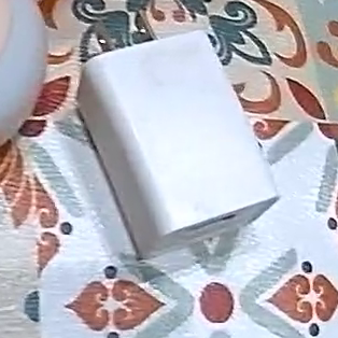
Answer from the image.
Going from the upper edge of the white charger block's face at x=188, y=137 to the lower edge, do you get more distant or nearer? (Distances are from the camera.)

Nearer

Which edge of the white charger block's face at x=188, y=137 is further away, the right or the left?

The right edge

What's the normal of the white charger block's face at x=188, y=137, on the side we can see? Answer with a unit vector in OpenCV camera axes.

[0.26, -0.37, -0.89]

